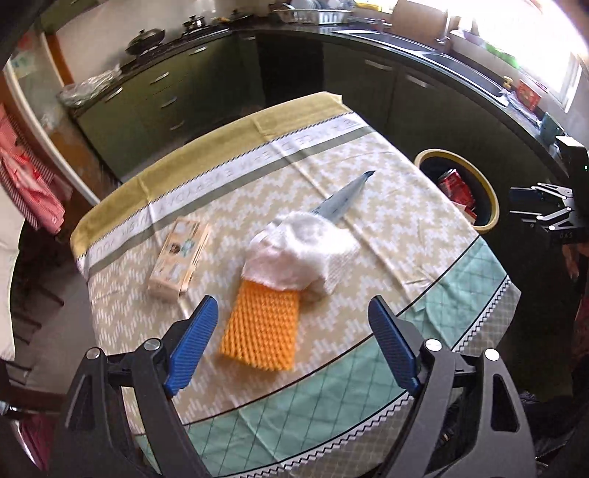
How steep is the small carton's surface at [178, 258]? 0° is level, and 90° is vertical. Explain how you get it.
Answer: Normal (right, down, forward): (-0.02, -0.49, -0.87)
Up: (-0.05, -0.48, -0.88)
Result: 2 degrees.
